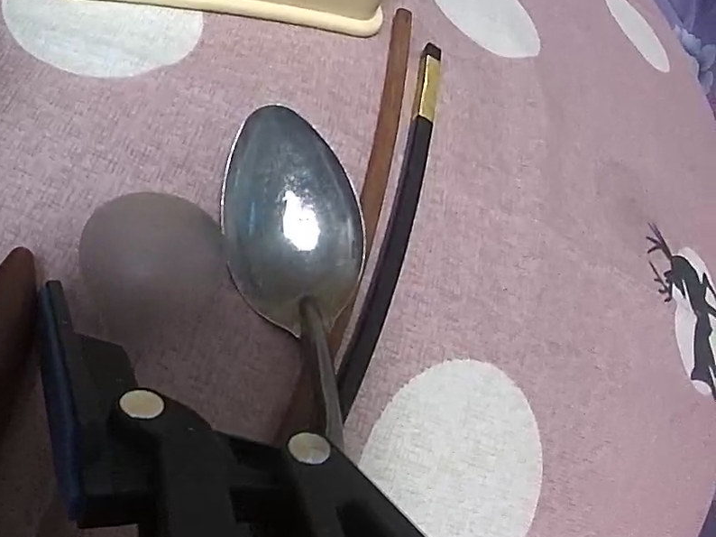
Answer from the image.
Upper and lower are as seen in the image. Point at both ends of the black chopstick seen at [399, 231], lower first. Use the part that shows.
[335, 410] and [433, 44]
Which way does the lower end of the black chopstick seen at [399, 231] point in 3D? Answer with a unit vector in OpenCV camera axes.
[-0.28, 0.81, -0.52]
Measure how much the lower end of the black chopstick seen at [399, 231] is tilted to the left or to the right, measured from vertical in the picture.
15° left
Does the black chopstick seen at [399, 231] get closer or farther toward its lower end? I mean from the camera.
closer
